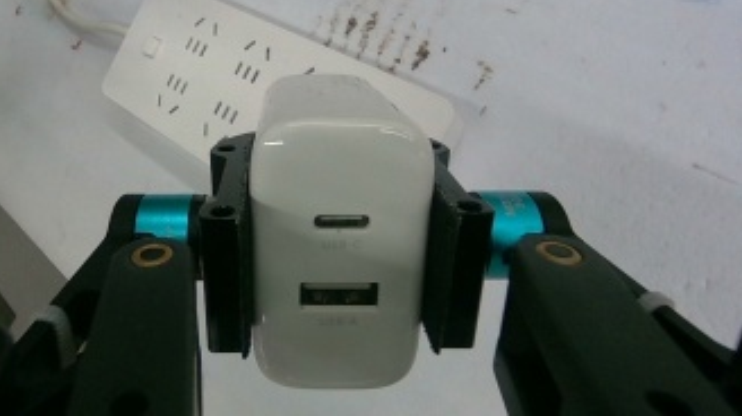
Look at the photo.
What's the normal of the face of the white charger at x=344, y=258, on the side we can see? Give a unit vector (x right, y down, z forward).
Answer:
(0.16, 0.37, -0.92)
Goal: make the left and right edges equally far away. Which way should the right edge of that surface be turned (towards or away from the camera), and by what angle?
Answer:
Turn it 7 degrees towards the camera
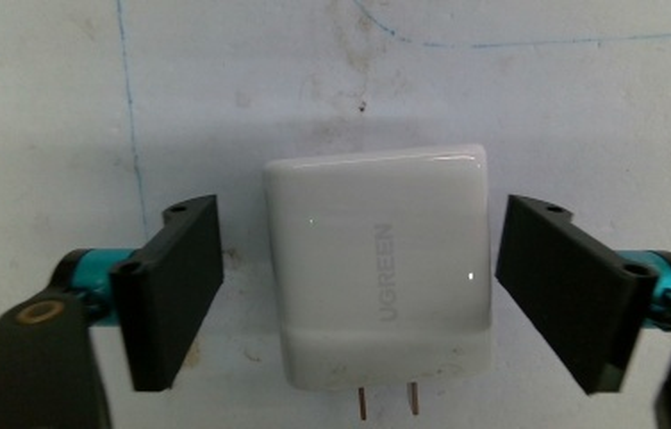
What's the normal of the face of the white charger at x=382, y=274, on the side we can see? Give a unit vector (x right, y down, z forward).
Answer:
(0.00, 0.11, -0.99)
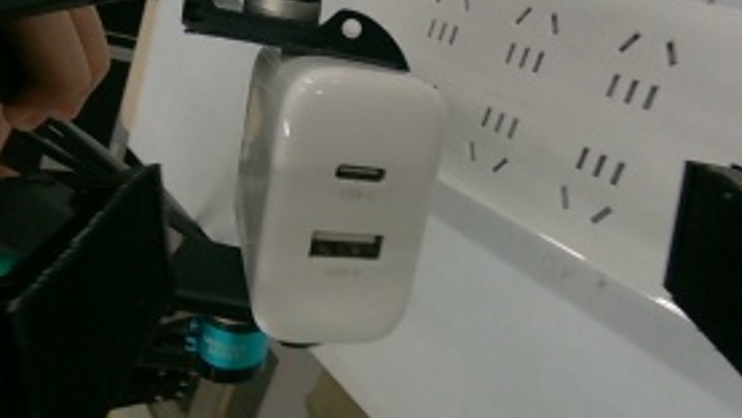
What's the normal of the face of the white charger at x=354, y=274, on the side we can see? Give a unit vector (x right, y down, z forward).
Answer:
(0.08, 0.55, -0.83)
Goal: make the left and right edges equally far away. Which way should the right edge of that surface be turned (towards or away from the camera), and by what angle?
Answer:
Turn it 4 degrees towards the camera
